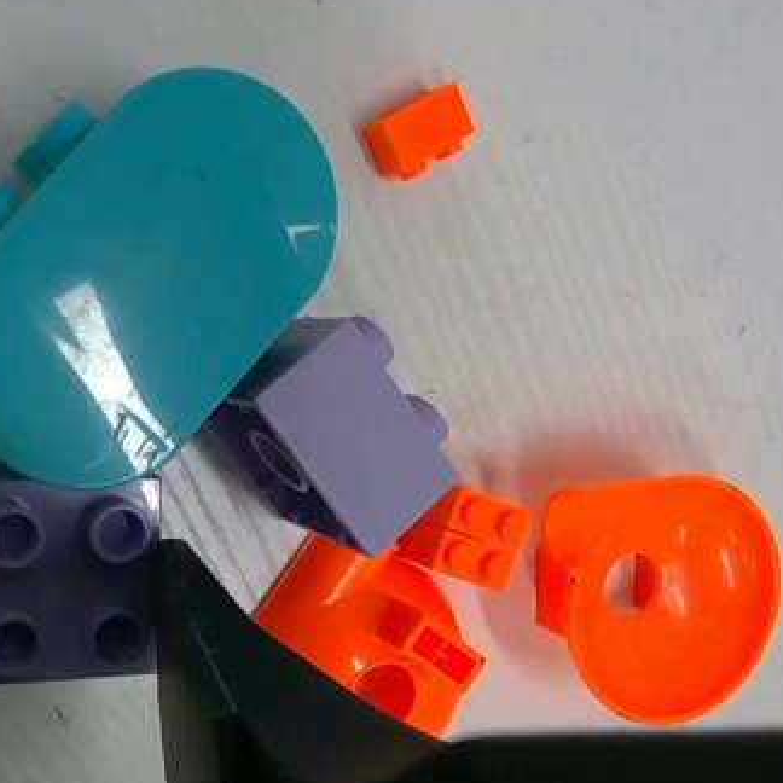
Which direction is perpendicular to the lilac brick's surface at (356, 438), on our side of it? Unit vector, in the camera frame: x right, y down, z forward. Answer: [0.54, 0.06, -0.84]
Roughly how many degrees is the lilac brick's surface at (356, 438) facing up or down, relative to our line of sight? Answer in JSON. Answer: {"direction": "down", "degrees": 7}
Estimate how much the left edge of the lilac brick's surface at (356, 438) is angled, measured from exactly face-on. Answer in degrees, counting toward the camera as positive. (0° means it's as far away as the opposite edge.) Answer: 31
